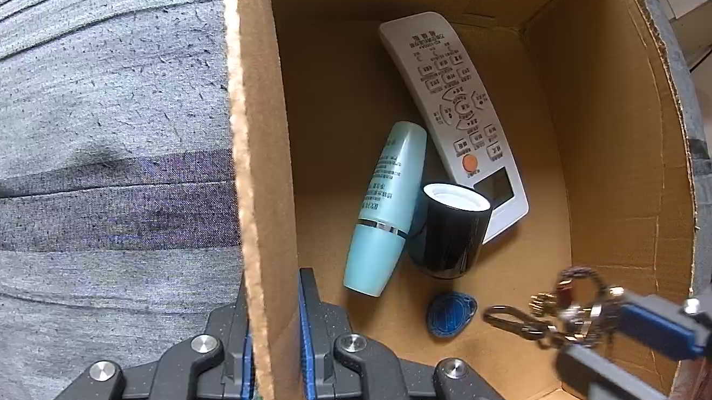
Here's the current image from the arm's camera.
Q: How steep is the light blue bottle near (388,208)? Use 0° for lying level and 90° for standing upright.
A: 2°
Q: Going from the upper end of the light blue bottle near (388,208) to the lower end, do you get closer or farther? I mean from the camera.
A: closer
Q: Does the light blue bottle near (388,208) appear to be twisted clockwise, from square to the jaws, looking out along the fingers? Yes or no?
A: yes
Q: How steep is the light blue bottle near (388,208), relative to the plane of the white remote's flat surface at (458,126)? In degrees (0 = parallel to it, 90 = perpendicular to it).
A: 5°
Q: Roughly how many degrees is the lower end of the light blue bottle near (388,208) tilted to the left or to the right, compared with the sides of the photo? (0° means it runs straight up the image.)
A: 17° left
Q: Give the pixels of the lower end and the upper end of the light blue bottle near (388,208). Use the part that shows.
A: (359,293) and (412,122)
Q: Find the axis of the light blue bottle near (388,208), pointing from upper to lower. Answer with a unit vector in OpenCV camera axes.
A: x=-0.31, y=0.93, z=-0.18
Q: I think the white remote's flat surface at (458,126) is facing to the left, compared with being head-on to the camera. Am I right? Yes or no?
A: no
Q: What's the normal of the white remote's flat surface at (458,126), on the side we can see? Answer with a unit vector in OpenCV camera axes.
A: x=0.25, y=0.00, z=-0.97
